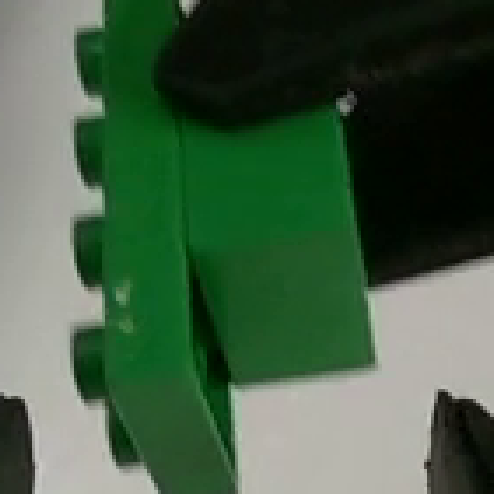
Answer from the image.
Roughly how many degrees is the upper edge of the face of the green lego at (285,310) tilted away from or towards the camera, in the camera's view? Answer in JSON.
{"direction": "towards", "degrees": 53}
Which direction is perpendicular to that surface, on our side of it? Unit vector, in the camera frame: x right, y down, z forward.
(0.08, 0.76, -0.64)
